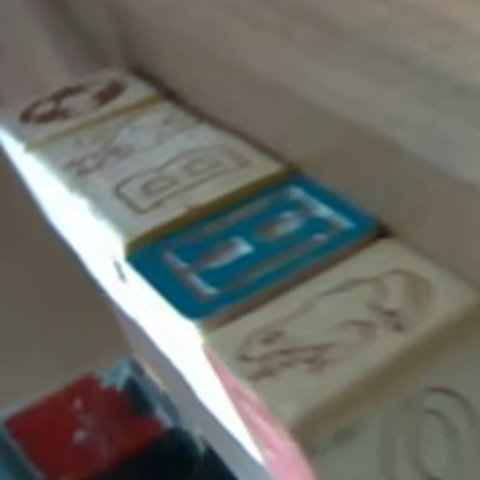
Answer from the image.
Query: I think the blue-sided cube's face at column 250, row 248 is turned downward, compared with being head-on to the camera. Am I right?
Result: no
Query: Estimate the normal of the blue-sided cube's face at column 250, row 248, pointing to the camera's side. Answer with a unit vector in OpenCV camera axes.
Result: x=-0.37, y=-0.81, z=-0.45
